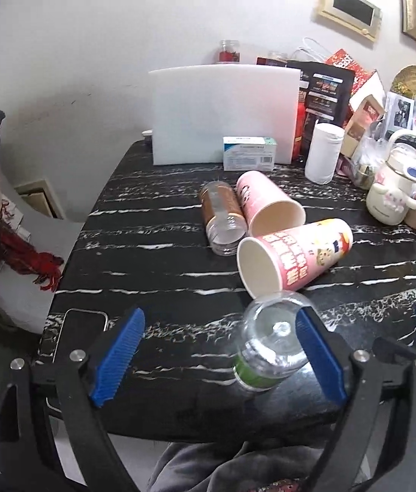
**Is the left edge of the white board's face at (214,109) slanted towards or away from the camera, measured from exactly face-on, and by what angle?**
Away from the camera by 5 degrees.

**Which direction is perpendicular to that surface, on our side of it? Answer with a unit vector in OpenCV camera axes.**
x=-0.10, y=0.63, z=-0.77

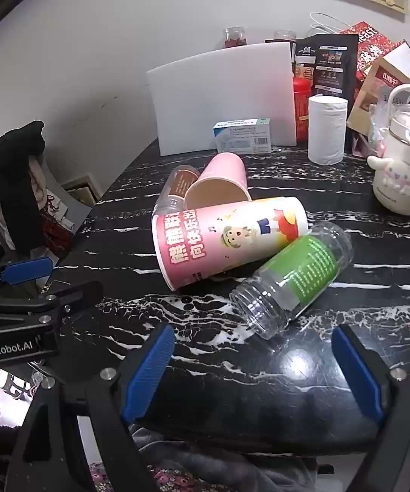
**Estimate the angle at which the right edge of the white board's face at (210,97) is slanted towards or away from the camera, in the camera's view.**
Towards the camera by 23 degrees.

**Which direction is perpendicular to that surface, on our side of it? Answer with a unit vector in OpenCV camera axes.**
x=-0.37, y=0.64, z=-0.67

